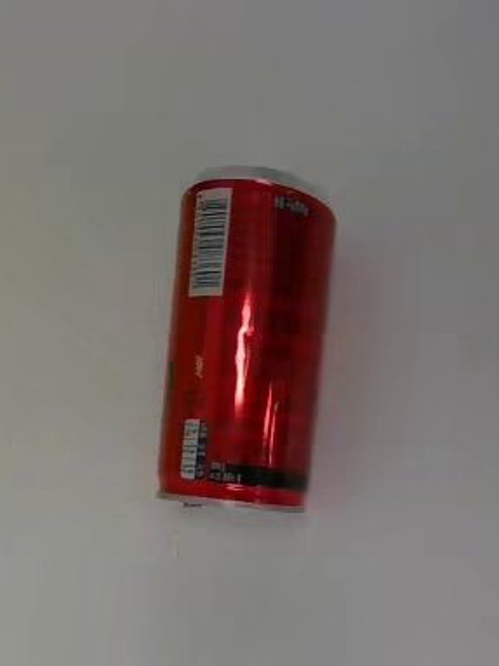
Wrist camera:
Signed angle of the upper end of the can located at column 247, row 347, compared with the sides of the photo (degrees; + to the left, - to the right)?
-7

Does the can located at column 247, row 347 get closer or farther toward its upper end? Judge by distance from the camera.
farther

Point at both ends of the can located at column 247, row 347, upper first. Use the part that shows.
column 270, row 169 and column 228, row 506

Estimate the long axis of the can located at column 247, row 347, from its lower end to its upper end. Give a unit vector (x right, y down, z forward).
x=0.14, y=-0.97, z=0.22

